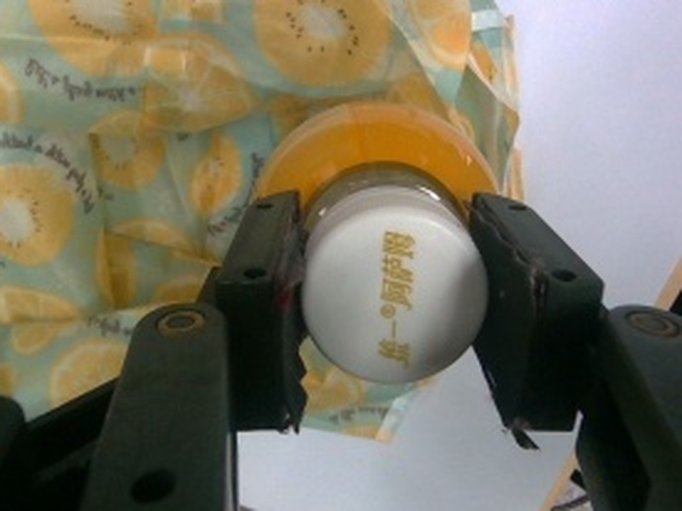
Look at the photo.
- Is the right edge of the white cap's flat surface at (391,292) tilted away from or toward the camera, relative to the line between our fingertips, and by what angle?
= 0°
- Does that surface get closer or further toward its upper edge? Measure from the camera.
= Closer
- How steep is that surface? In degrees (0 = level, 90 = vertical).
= 5°
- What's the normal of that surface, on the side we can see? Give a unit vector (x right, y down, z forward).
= [0.01, 0.25, -0.97]
